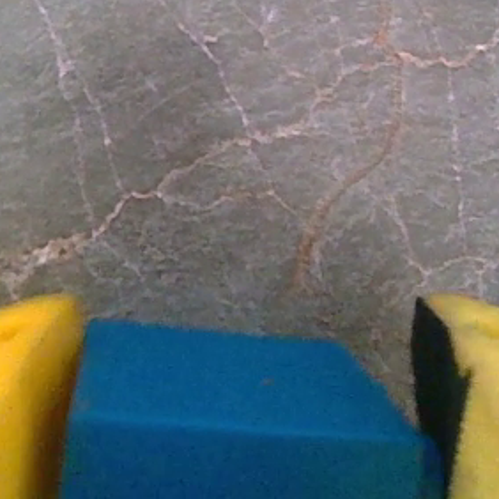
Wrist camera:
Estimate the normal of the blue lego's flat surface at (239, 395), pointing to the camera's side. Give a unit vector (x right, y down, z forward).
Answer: x=0.15, y=-0.96, z=-0.24
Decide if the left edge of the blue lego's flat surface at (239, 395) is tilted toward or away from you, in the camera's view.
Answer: toward
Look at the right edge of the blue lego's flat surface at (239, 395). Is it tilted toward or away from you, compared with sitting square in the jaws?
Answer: away
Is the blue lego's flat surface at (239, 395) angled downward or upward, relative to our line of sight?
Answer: up
